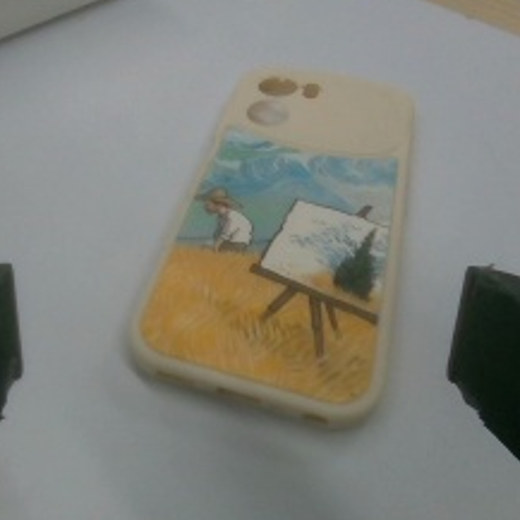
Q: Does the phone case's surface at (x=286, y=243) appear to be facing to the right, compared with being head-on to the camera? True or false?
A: true
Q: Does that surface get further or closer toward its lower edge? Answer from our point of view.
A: closer
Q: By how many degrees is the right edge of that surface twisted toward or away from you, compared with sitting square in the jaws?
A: toward by 2 degrees
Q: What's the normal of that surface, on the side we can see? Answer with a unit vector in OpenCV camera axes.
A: x=0.09, y=-0.62, z=-0.78
